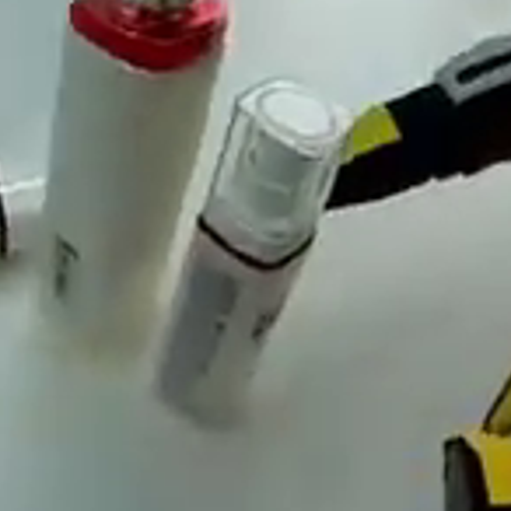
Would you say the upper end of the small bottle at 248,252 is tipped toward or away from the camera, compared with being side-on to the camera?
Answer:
Toward.
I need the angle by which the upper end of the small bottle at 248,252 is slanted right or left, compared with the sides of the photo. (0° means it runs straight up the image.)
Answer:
Right by 20 degrees.
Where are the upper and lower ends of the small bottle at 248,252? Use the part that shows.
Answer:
304,87 and 187,415
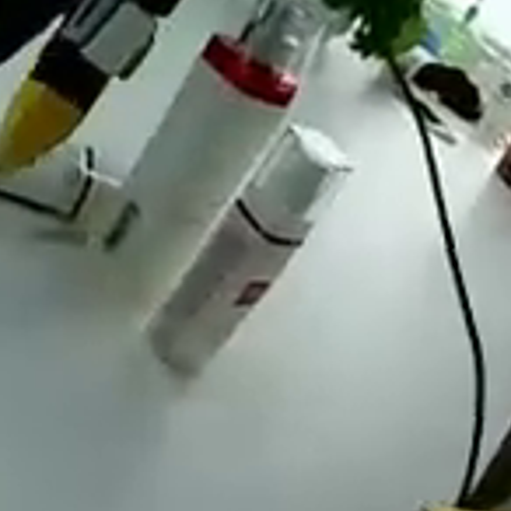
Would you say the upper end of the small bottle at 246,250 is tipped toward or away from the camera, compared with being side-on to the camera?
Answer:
Toward.
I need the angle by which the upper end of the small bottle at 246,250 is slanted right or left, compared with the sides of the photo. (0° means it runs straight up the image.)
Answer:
Right by 36 degrees.
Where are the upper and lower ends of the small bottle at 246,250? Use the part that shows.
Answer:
326,136 and 163,360
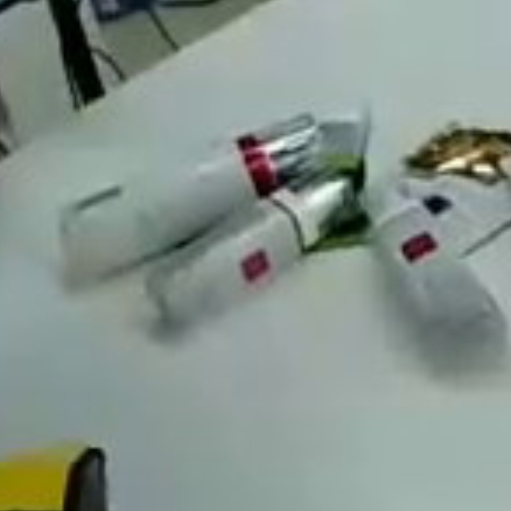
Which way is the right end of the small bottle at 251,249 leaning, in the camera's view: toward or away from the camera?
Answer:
Away.
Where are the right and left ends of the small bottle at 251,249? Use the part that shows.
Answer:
356,187 and 146,311
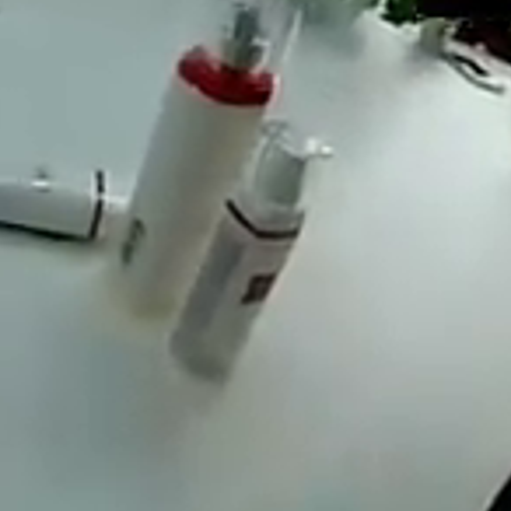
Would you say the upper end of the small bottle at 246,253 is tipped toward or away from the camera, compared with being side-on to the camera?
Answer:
Toward.
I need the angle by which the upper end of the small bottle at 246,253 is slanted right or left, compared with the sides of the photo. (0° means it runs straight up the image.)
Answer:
Right by 25 degrees.
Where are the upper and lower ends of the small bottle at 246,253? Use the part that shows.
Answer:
300,134 and 190,370
